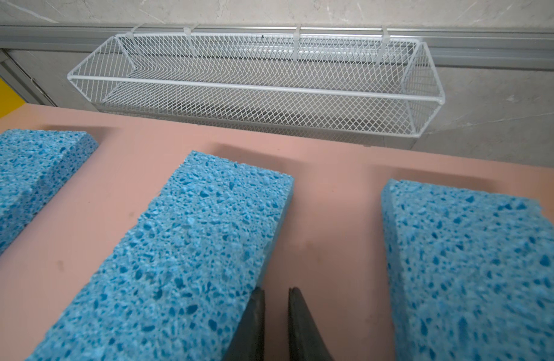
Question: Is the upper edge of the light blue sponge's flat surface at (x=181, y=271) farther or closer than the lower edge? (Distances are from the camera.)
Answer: Farther.

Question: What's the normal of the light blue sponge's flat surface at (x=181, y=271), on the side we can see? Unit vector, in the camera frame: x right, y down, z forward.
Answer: x=-0.03, y=-0.62, z=-0.78

